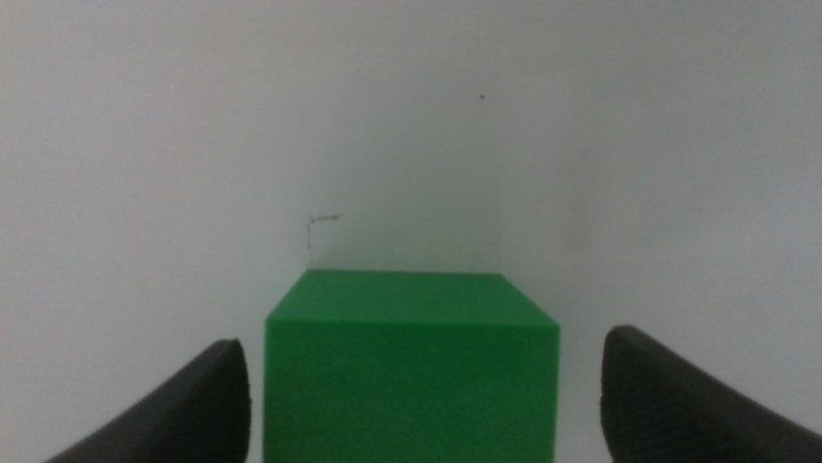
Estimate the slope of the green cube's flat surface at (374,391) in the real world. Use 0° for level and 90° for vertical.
5°
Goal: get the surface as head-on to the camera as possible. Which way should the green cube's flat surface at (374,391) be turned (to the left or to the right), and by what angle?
0°
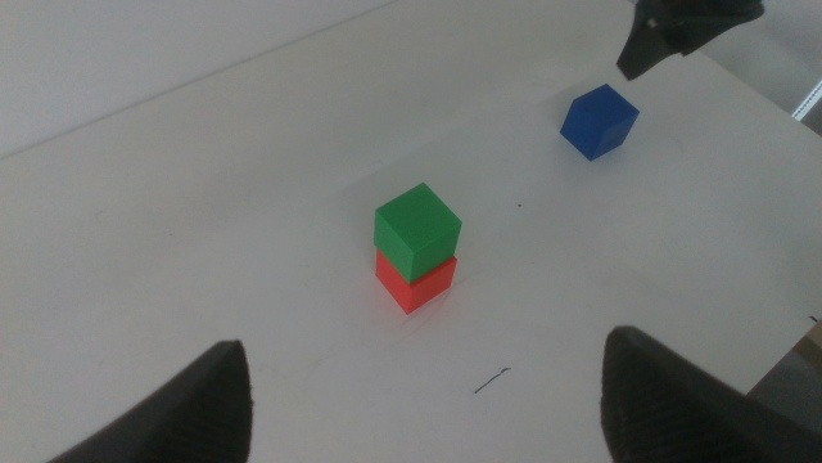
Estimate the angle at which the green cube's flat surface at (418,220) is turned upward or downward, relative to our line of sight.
29° up
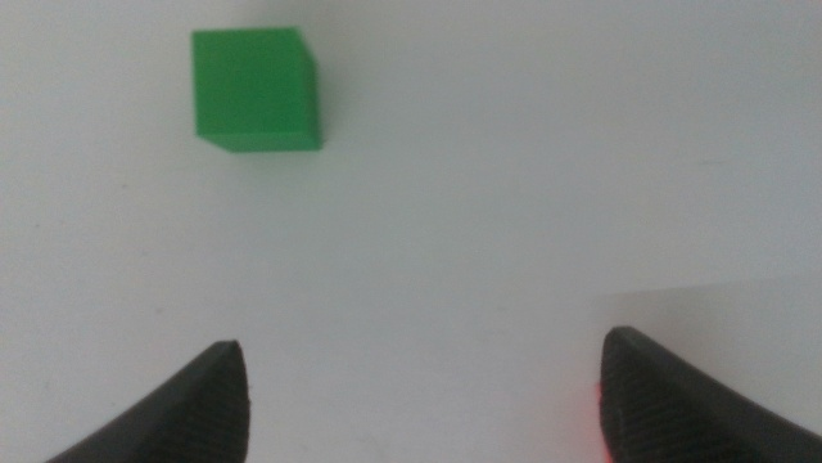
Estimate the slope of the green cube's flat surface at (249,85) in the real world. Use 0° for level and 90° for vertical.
10°
